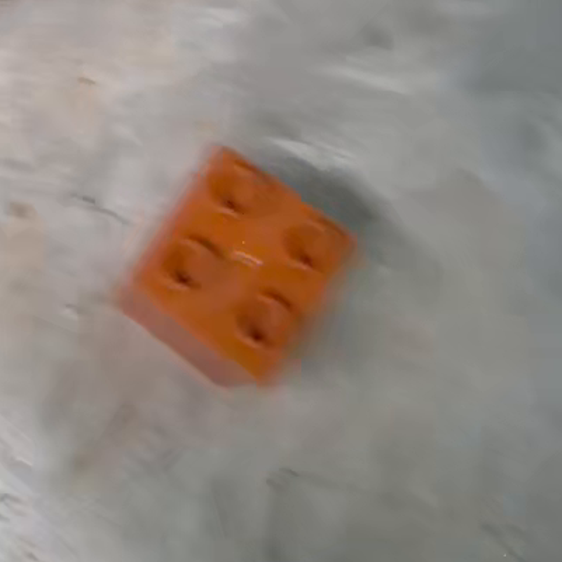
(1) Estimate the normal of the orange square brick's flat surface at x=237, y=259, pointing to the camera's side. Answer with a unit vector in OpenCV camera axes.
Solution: x=0.25, y=-0.12, z=-0.96
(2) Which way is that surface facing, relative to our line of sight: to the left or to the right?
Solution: right
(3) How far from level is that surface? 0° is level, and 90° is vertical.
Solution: 1°
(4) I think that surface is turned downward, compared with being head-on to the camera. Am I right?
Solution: no
